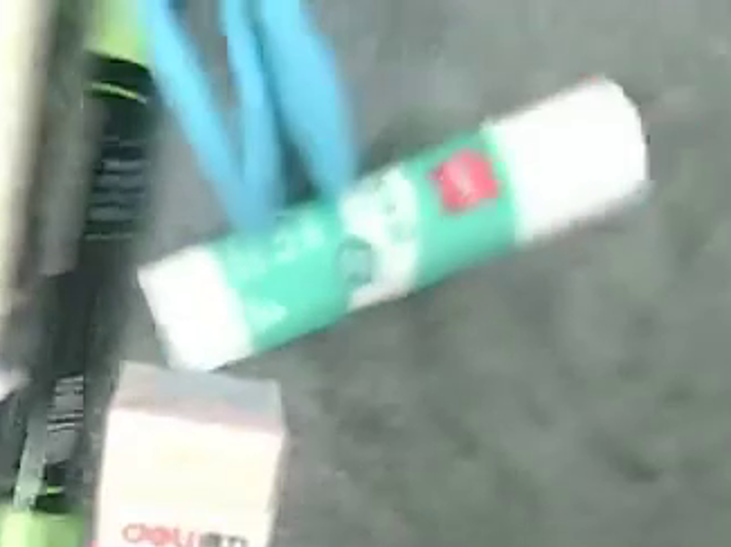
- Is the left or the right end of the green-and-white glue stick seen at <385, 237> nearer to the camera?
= The left end.
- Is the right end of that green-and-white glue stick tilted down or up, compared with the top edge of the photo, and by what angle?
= Up by 24 degrees.
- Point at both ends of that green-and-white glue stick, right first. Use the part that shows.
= <642, 125> and <159, 336>
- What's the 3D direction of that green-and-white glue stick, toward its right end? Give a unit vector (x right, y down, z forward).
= [0.90, -0.37, 0.22]
